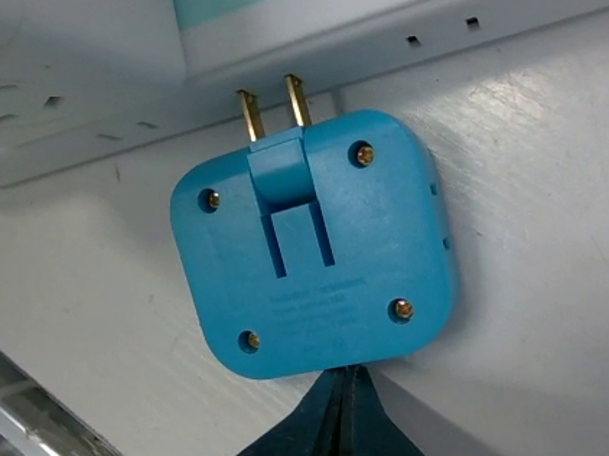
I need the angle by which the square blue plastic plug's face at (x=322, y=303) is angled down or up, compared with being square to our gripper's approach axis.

up by 37°

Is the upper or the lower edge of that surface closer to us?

the upper edge

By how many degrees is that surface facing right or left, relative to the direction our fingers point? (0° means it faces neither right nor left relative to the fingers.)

left by 19°

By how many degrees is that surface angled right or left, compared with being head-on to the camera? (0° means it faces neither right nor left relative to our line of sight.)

left by 21°

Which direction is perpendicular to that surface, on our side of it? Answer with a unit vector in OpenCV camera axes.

x=-0.38, y=0.09, z=-0.92

